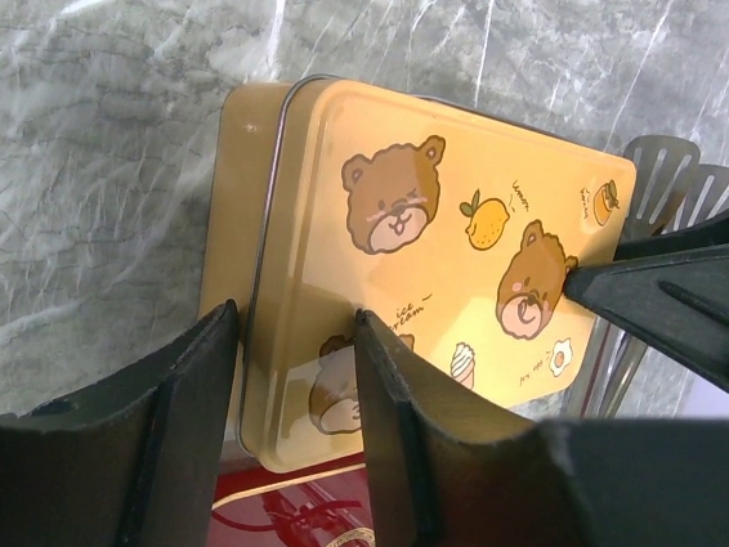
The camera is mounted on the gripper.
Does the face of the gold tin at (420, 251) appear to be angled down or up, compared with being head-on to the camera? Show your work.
Normal (right, down, forward): x=0.64, y=0.28, z=-0.71
Result: Down
